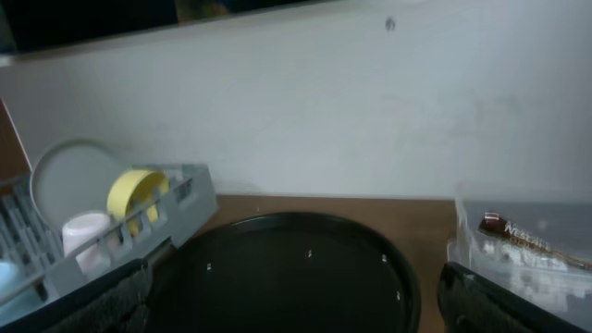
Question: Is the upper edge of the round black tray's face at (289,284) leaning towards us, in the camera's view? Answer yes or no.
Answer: no

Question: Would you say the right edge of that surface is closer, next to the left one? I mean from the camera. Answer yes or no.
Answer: yes

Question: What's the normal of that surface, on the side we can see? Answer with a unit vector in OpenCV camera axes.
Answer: (-0.11, -0.94, -0.33)

